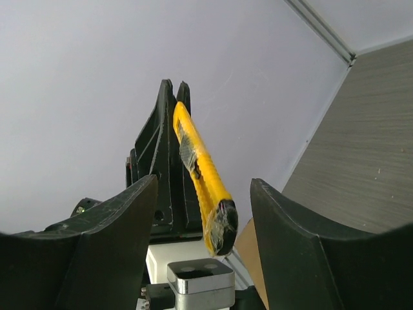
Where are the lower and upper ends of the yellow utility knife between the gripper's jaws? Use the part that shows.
(232, 253) and (175, 102)
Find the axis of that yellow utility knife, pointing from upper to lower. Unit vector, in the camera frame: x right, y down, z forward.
x=0.30, y=0.71, z=-0.63
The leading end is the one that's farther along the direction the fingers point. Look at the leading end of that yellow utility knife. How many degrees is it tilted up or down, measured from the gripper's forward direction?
2° down
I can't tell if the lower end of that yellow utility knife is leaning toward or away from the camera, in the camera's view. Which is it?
toward the camera
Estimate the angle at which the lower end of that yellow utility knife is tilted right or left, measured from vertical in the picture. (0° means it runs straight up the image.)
21° right
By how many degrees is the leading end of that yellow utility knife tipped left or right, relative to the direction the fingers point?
18° left
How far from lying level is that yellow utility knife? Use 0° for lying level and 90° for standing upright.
24°
